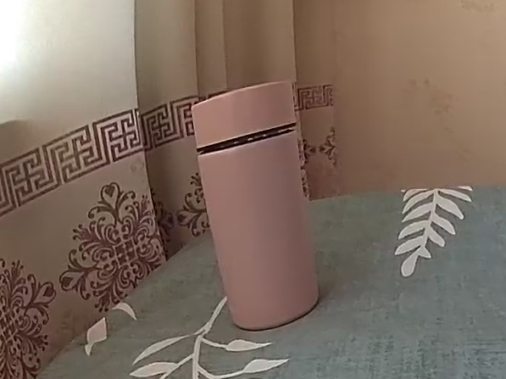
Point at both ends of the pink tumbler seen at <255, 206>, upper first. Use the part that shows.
<244, 87> and <275, 326>
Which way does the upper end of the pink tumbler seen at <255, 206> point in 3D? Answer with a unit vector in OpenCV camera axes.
[-0.18, -0.97, -0.17]
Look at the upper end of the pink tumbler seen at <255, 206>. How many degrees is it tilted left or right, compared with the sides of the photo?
7 deg left.
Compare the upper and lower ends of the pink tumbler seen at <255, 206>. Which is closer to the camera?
The upper end.
